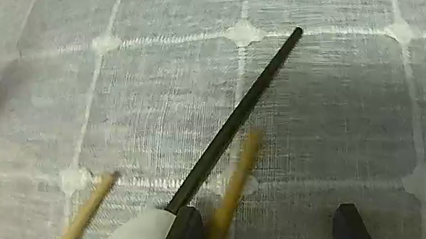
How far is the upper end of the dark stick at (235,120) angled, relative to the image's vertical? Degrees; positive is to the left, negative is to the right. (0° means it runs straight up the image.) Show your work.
Ends: upper (301,28); lower (172,214)
Result: -35

